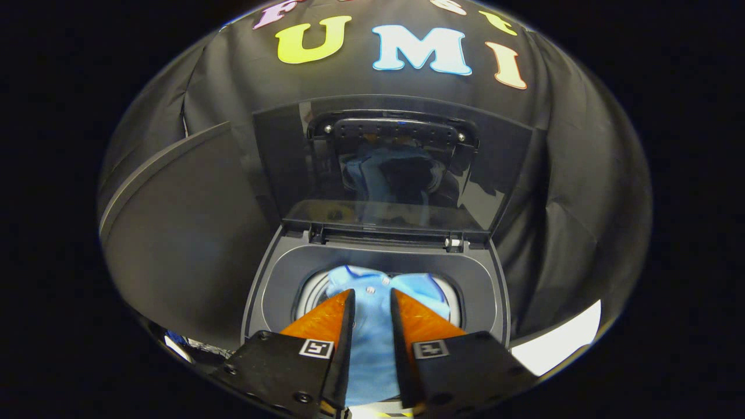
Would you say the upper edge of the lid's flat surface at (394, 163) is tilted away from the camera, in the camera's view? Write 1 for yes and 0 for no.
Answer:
0
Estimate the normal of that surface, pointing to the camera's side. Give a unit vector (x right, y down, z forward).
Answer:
(-0.09, 0.65, -0.76)
